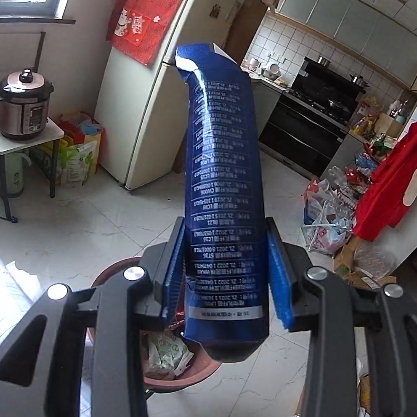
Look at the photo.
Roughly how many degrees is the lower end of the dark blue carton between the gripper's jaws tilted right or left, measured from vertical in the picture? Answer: 1 degree right.
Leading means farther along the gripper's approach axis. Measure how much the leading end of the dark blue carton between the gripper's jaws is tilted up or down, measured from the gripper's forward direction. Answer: 53 degrees up.
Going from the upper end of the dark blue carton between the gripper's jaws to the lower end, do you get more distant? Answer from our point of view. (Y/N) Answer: N
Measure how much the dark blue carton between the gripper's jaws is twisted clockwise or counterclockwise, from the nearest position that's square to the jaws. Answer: 2 degrees counterclockwise.
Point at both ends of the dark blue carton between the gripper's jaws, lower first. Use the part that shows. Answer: (226, 362) and (219, 42)
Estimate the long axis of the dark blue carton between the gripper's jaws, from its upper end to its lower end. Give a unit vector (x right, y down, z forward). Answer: x=0.01, y=0.98, z=-0.19
